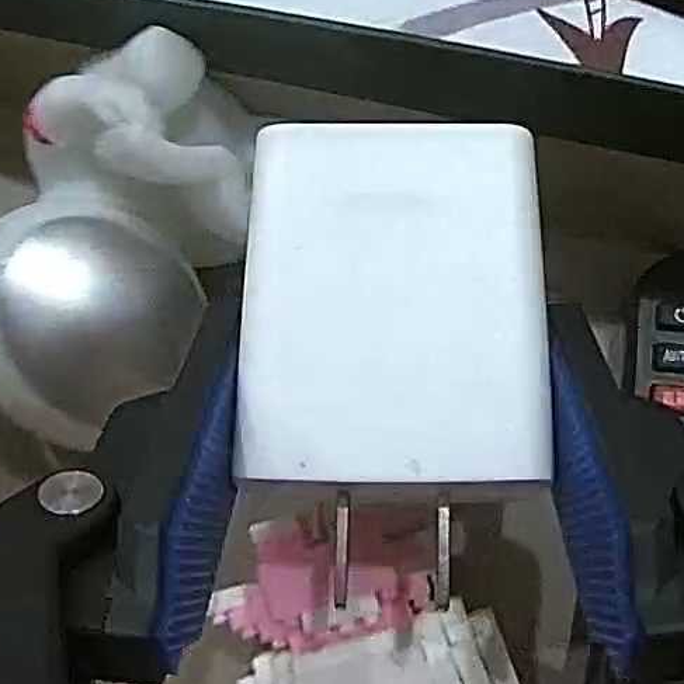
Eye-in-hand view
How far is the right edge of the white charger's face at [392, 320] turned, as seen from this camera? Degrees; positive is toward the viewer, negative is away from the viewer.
4

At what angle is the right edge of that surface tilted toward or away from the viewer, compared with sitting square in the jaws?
4 degrees toward

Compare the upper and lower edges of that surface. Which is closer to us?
Lower

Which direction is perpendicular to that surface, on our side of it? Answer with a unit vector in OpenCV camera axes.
(-0.12, -0.30, -0.95)

